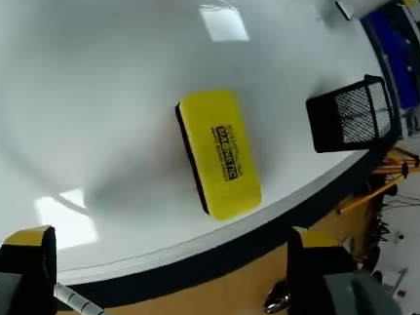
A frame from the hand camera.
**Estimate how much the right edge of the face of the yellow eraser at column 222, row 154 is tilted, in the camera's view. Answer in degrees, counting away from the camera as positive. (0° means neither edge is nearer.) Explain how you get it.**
Normal (right, down, forward): (0.31, -0.01, -0.95)
Result: 22

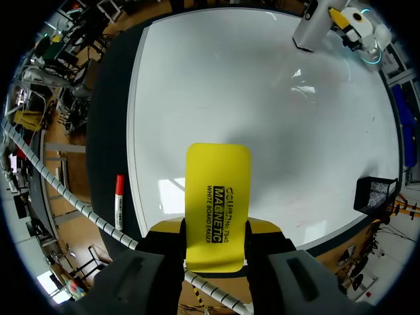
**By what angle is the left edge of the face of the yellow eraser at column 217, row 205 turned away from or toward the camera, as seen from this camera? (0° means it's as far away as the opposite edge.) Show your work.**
Normal (right, down, forward): (0.01, -0.18, -0.98)
Result: Toward the camera by 4°.

